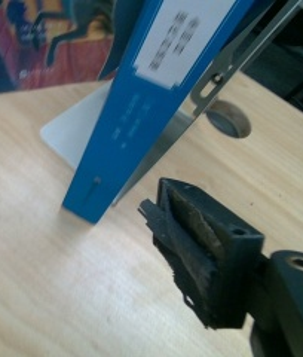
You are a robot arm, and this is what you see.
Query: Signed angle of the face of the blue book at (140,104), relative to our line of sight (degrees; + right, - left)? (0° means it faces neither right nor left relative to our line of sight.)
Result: -16
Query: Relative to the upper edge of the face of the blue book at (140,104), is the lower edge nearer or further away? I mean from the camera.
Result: further away
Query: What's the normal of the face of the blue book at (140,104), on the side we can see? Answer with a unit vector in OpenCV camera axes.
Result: (-0.22, 0.73, -0.65)
